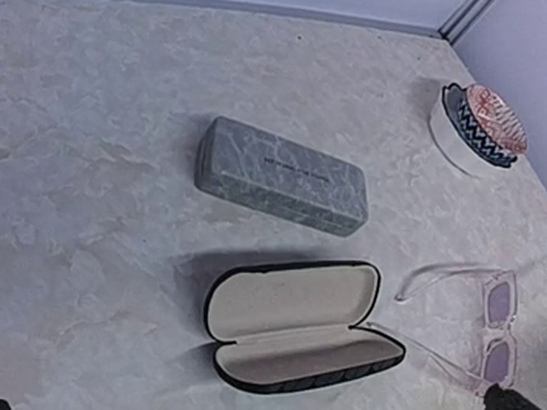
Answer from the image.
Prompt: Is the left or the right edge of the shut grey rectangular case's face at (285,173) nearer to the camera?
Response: Left.

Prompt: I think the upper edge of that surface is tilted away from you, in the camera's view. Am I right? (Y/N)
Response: Y

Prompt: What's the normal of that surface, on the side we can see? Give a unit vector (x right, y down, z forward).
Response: [0.48, -0.49, -0.73]

